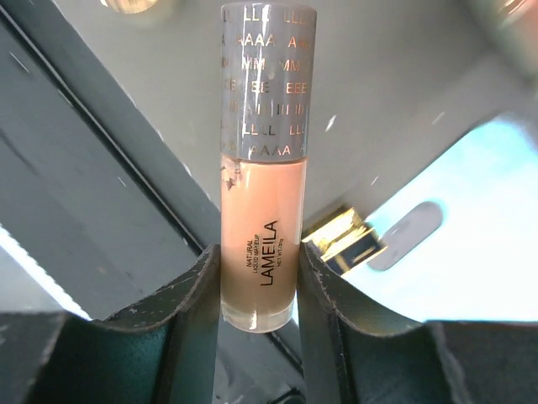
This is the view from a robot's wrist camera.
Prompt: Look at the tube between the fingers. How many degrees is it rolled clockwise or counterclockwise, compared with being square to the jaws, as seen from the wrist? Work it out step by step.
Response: Ends: upper column 266, row 2; lower column 259, row 332
Axis, lower to upper (right, down, forward): (0.03, -0.96, -0.29)
Fingers: (0.00, -0.76, 0.65)
Result: Clockwise by 1°.

